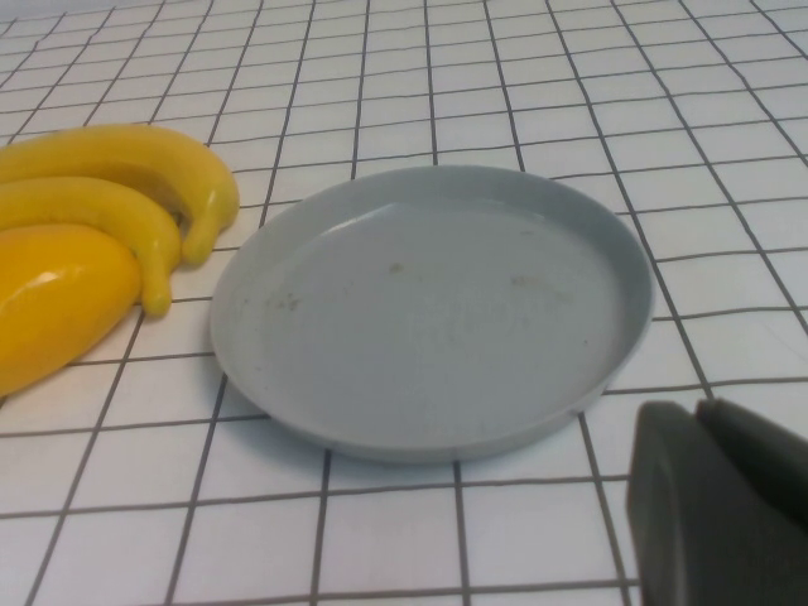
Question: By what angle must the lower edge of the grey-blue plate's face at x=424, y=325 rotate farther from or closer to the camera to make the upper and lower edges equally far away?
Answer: turn it farther from the camera by 47 deg

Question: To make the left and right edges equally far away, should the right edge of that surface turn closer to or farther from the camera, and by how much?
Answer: turn it farther from the camera by 8 deg

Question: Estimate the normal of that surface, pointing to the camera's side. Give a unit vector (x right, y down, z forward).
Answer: (-0.11, -0.75, -0.65)

